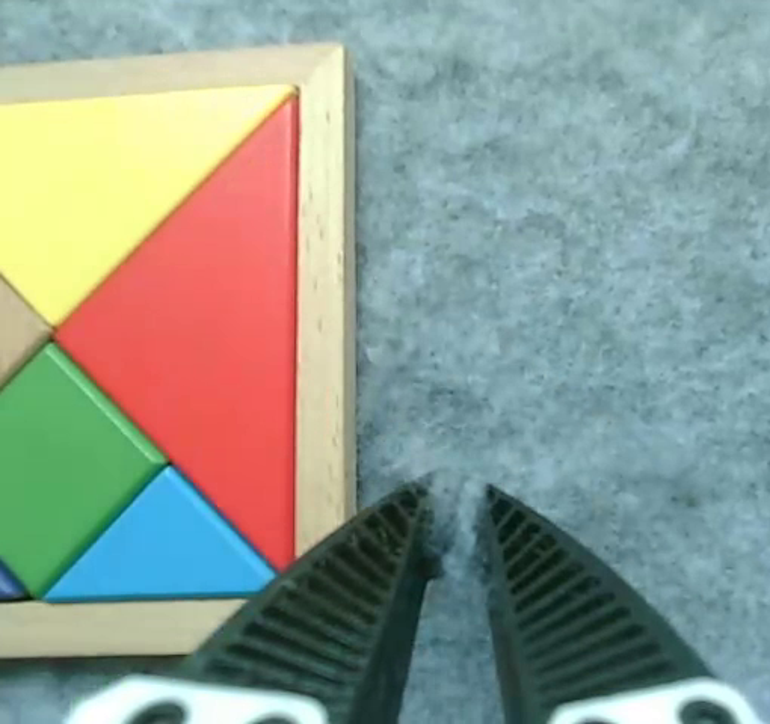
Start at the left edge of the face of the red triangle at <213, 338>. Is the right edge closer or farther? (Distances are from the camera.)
closer
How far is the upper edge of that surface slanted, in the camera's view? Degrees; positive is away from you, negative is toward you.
11
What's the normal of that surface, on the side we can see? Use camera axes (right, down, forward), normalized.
(-0.19, -0.15, -0.97)
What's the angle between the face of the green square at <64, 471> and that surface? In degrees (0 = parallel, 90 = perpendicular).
1°
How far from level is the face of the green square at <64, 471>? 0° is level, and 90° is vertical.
1°
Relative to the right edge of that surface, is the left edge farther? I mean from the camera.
yes
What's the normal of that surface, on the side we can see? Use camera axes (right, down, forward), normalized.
(-0.21, -0.14, -0.97)
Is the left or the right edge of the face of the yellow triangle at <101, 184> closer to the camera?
right
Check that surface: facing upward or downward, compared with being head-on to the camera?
up
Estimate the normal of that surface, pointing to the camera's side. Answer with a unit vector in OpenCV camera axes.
(-0.20, -0.16, -0.97)
